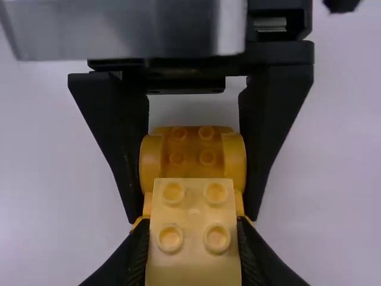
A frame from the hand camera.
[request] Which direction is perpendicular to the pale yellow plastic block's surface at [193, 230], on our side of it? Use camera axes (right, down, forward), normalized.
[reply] (0.00, -0.55, -0.83)
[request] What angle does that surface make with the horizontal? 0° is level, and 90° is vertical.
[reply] 2 degrees
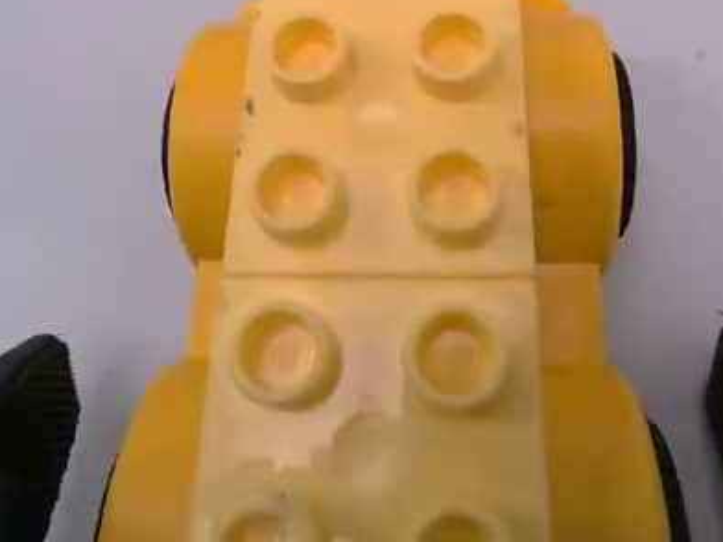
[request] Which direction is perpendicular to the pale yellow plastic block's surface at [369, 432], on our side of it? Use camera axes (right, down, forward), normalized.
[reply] (-0.11, -0.23, -0.97)
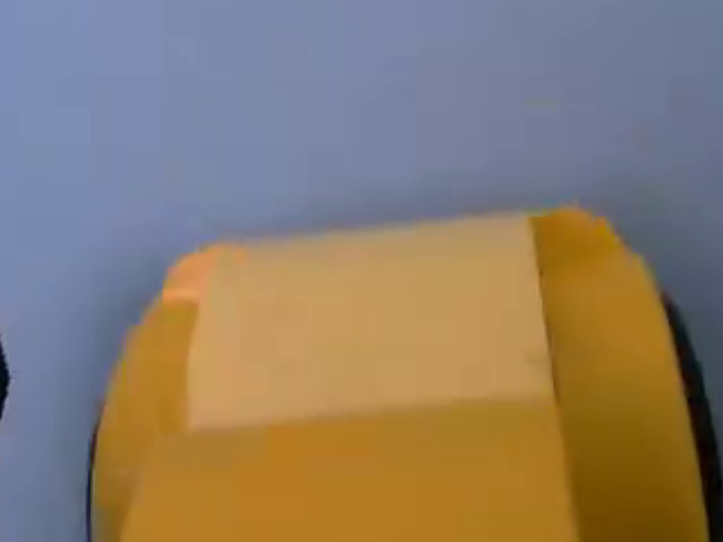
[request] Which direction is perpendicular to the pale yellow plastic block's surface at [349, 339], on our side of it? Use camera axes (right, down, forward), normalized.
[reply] (-0.15, -0.55, -0.82)
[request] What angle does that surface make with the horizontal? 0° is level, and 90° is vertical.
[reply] 34 degrees
